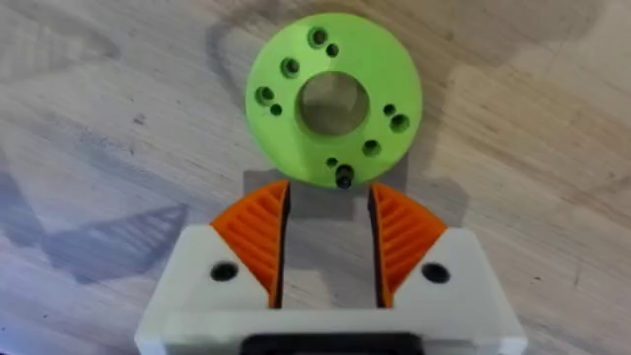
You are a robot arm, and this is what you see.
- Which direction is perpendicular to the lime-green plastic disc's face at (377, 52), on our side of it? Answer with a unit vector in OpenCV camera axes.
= x=-0.05, y=0.45, z=-0.89
